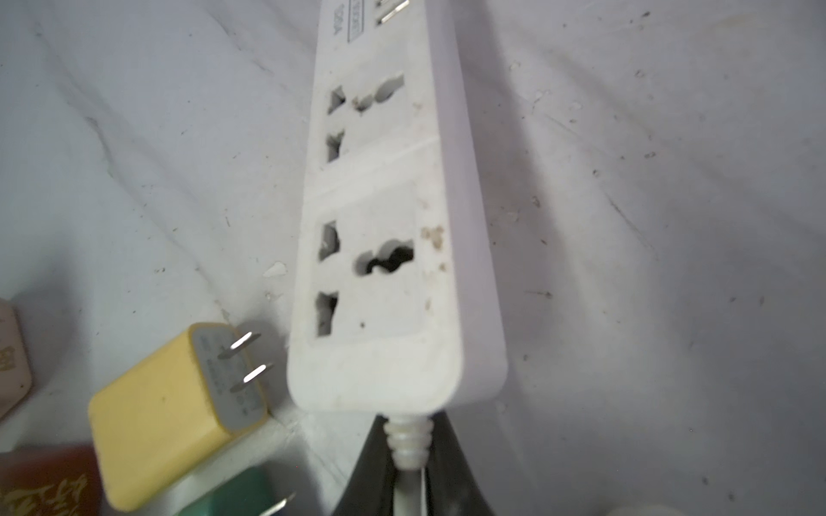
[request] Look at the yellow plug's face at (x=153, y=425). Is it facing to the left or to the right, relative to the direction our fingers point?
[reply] Left.
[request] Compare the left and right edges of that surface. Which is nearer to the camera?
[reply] Right.
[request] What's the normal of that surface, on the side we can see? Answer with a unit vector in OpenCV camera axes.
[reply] [-0.14, -0.24, -0.96]
